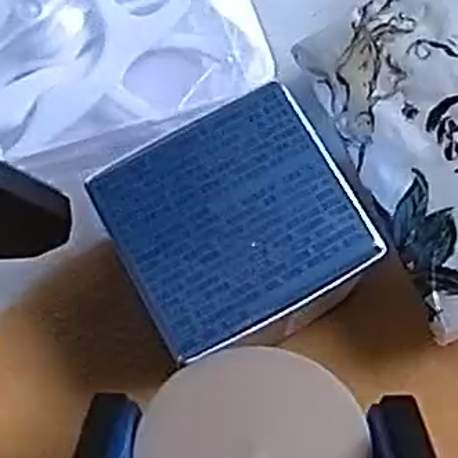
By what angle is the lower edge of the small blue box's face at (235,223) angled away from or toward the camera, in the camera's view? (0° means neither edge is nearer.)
toward by 17 degrees

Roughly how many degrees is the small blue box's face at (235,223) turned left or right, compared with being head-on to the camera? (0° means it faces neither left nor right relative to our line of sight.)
left by 2 degrees

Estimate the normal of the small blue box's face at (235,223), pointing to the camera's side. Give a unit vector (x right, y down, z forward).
(-0.05, -0.28, -0.96)

